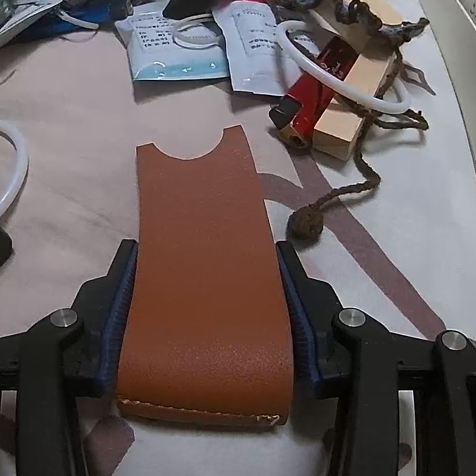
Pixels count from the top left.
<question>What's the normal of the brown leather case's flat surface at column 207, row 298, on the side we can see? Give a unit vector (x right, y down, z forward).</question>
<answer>x=0.05, y=-0.66, z=-0.75</answer>
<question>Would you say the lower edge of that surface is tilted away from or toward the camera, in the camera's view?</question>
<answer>toward</answer>
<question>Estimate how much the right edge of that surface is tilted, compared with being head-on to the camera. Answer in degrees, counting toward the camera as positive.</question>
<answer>0</answer>
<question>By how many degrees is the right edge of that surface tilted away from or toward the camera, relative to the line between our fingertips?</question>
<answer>toward by 1°</answer>
